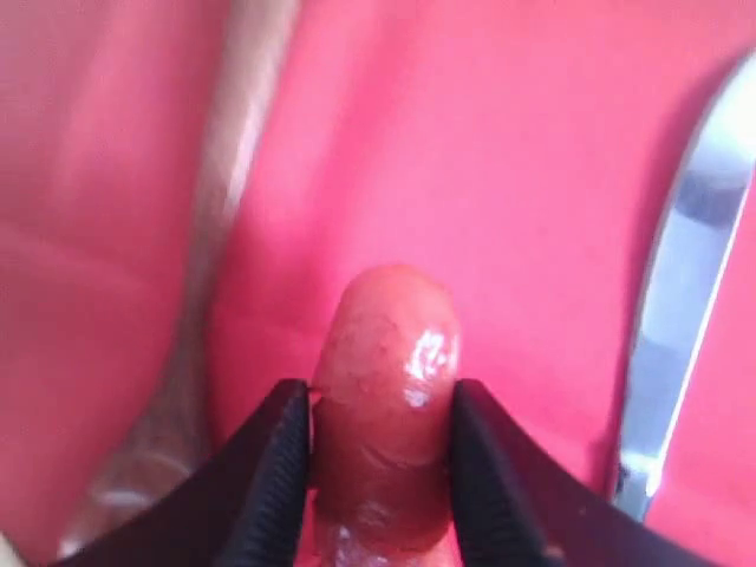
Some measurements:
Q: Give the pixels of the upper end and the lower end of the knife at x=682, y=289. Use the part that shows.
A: x=746, y=53 and x=622, y=513
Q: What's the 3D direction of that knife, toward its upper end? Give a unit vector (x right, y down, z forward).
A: (0.20, -0.97, -0.15)
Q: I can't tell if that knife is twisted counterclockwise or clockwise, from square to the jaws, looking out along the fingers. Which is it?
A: Clockwise.
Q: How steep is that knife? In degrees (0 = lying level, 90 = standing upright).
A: 1°.
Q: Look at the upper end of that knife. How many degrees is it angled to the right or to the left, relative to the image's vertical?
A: To the right by 15°.
